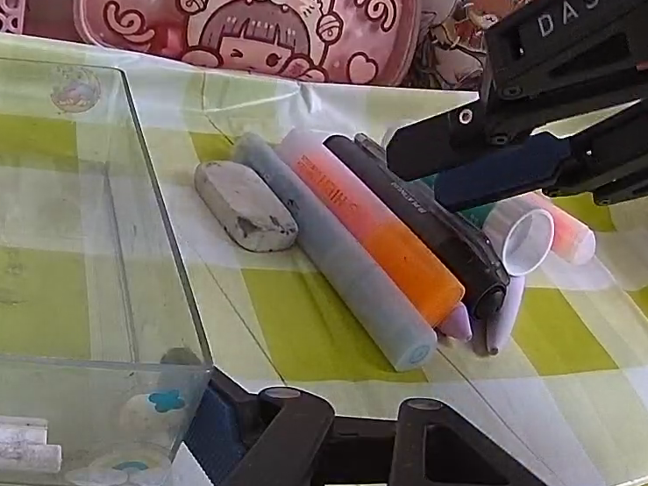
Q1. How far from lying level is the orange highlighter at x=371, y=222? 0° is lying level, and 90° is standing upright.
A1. 0 deg.

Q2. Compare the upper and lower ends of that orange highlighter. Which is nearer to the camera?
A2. Lower.

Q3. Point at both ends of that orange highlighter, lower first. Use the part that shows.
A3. x=451, y=313 and x=286, y=134

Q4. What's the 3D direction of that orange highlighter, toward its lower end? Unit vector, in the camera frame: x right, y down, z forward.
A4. (0.49, 0.58, -0.65)

